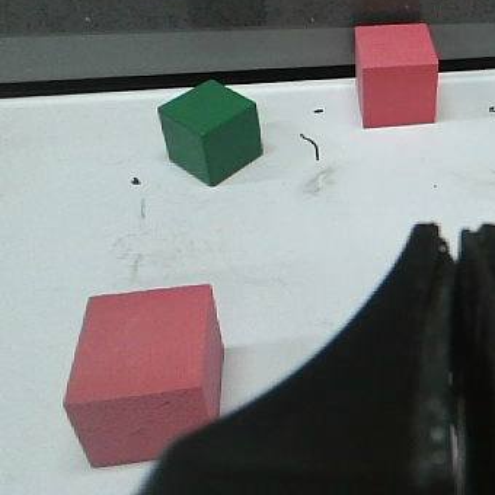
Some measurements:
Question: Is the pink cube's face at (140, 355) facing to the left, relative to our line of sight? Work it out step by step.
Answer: Normal (right, down, forward): [-0.11, -0.66, -0.74]
Result: yes

